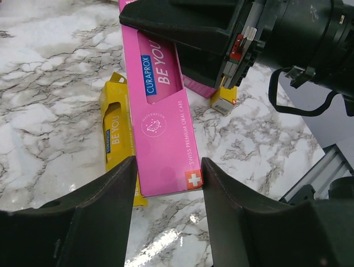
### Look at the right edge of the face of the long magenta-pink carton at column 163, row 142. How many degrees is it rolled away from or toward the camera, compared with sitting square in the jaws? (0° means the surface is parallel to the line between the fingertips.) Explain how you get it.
Normal (right, down, forward): (-0.07, -0.33, -0.94)
Line between the fingertips: (1.00, 0.00, -0.01)
Result: 4 deg toward the camera

